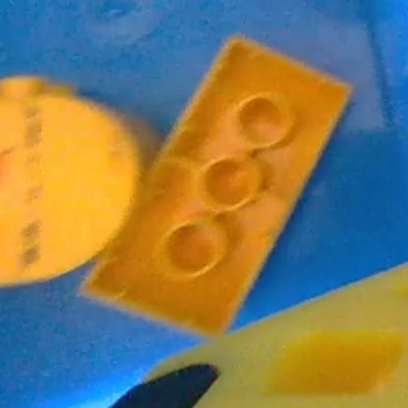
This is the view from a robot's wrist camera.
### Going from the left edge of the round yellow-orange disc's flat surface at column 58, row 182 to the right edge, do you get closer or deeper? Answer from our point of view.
Closer

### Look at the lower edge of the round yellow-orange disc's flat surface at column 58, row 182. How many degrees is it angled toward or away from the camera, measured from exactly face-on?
0°

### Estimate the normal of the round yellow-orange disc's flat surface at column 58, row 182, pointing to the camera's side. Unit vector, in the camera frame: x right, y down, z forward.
x=-0.17, y=0.04, z=-0.99

